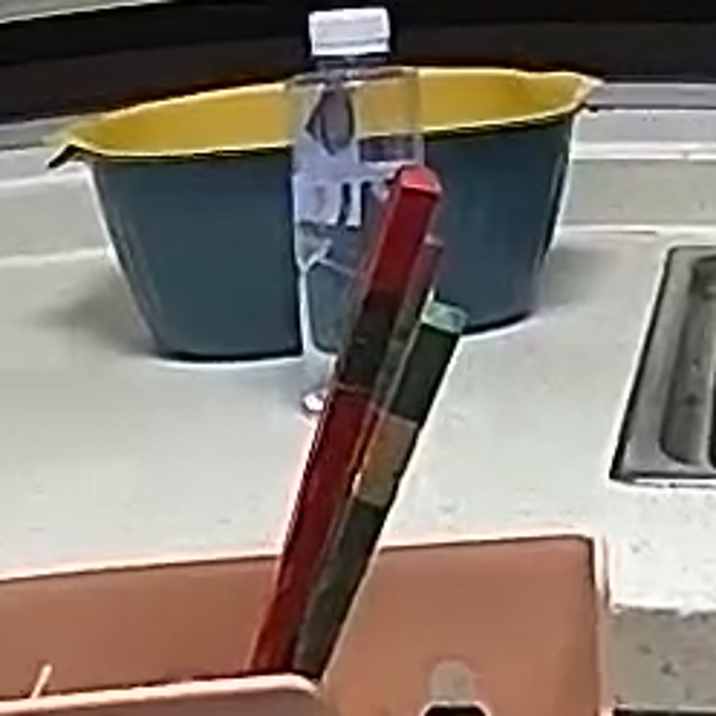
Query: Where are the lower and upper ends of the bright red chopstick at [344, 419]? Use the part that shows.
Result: [263, 675] and [432, 166]
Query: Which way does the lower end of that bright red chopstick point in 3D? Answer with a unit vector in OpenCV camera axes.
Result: [-0.28, 0.89, 0.37]
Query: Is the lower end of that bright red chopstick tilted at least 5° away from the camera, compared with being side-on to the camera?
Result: Yep.
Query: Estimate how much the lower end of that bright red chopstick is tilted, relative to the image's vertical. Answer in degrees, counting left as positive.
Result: 18
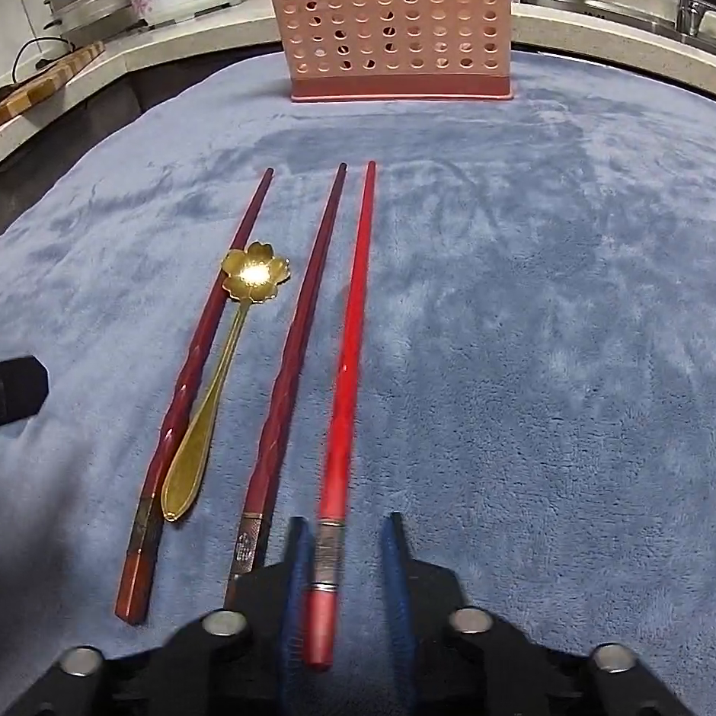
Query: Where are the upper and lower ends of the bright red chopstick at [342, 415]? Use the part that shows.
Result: [372, 161] and [314, 670]
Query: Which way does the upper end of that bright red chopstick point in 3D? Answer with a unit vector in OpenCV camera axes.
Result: [0.08, -0.76, 0.64]
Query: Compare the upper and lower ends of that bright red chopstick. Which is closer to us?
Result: Lower.
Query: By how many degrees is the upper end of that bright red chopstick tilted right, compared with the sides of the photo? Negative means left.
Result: 7
